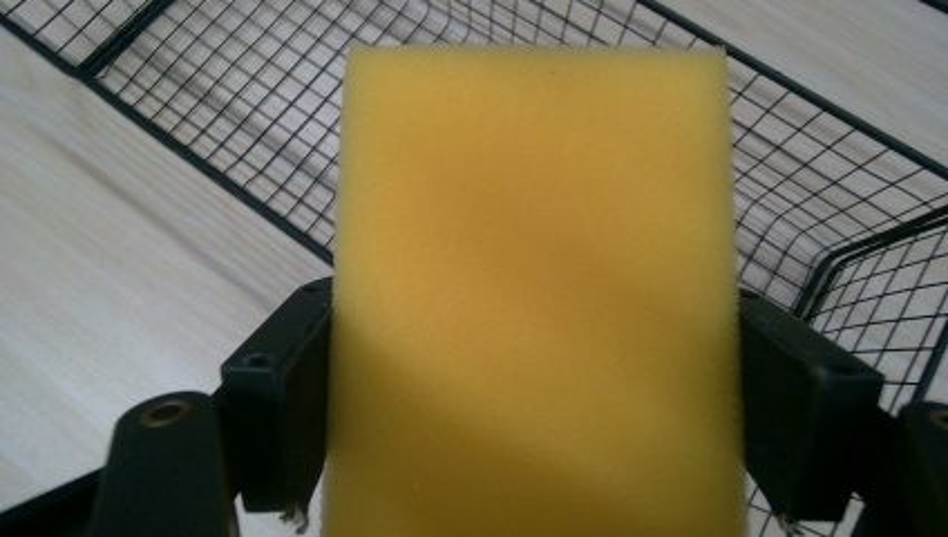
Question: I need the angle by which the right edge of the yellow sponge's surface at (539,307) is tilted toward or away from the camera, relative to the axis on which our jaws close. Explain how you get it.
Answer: Normal (right, down, forward): x=0.00, y=-0.09, z=-1.00
Line between the fingertips: x=1.00, y=0.01, z=0.01
Result: 1 degree toward the camera

